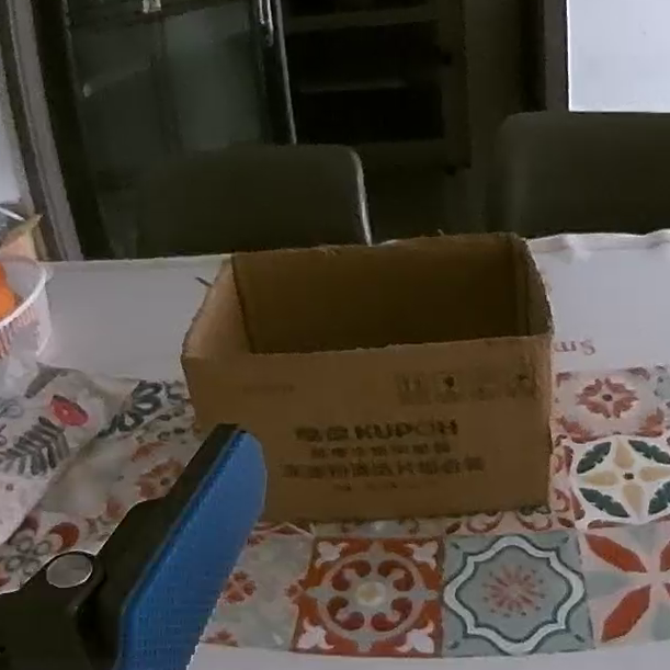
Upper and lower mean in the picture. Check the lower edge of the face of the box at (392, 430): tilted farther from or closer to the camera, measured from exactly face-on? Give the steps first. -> Normal (right, down, forward): x=-0.11, y=0.56, z=-0.82
Result: farther
